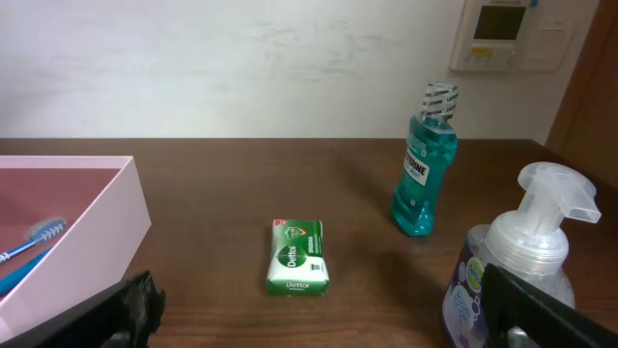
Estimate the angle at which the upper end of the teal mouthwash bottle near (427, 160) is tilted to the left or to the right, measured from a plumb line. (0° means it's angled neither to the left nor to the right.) left by 1°
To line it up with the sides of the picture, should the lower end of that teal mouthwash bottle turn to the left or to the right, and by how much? turn it right by 13°
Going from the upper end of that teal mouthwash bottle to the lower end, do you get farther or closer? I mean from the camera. farther
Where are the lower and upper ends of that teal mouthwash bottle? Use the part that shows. (409, 235) and (444, 82)
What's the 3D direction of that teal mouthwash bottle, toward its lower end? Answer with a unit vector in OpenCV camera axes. [-0.04, 0.89, 0.44]
